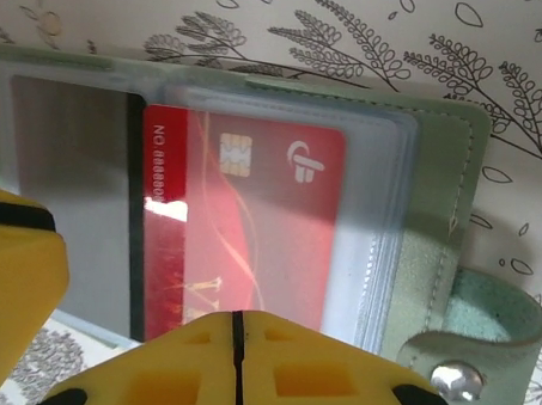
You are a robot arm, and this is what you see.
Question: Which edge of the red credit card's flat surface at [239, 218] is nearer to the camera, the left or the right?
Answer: the right edge

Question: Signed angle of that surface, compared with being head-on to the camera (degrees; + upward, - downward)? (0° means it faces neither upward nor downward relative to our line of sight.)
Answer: -22

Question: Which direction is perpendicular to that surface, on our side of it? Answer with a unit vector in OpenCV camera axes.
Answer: [-0.29, 0.32, -0.90]

